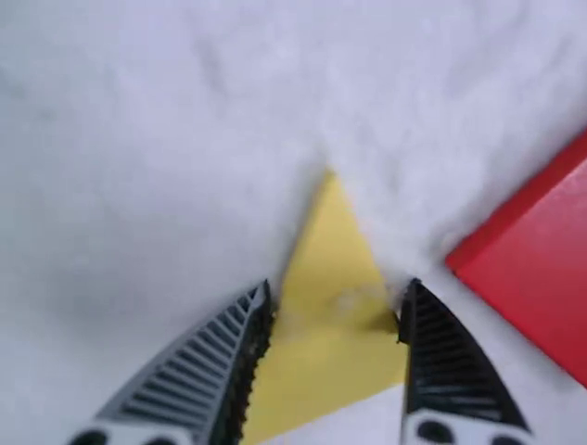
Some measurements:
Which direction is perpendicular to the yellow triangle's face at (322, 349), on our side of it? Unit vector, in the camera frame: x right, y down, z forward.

x=0.00, y=0.36, z=-0.93

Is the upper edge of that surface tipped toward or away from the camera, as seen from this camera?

toward

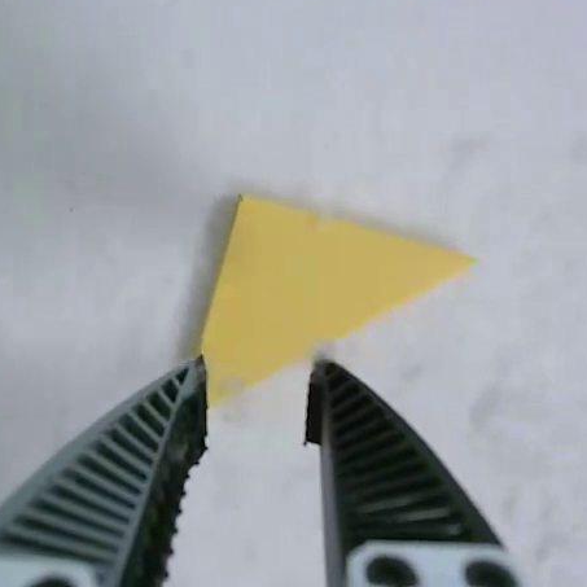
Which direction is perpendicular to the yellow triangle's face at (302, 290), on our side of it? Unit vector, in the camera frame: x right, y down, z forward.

x=0.07, y=0.16, z=-0.98

